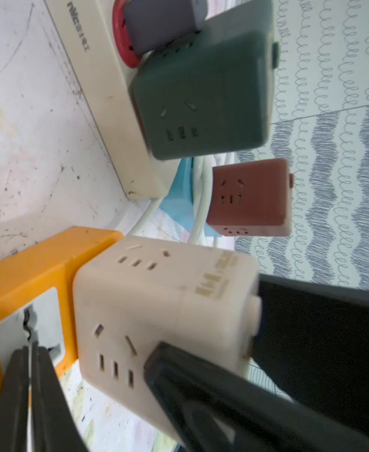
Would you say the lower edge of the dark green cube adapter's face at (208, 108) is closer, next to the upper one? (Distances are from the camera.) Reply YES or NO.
NO
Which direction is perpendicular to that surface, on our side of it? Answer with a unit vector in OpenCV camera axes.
[-0.21, 0.73, -0.65]
